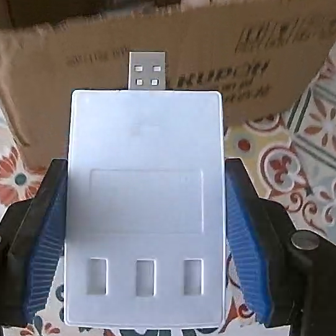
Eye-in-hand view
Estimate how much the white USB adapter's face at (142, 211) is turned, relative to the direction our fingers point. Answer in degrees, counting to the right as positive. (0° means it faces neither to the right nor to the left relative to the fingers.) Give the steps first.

Normal (right, down, forward): x=0.10, y=-0.15, z=-0.98
Fingers: x=-0.07, y=-0.49, z=0.87
Result: 2

